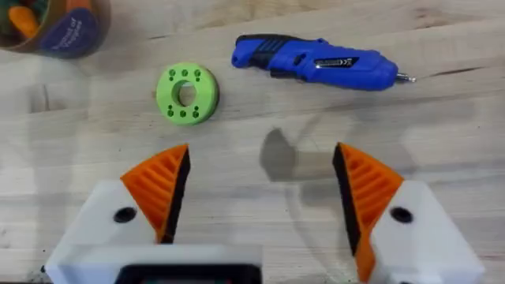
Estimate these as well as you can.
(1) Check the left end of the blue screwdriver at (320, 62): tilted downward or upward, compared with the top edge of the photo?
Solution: up
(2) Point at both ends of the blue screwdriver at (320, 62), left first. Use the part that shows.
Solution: (233, 46) and (415, 80)
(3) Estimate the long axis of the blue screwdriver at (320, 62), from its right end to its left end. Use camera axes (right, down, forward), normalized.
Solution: (-0.94, -0.25, 0.24)
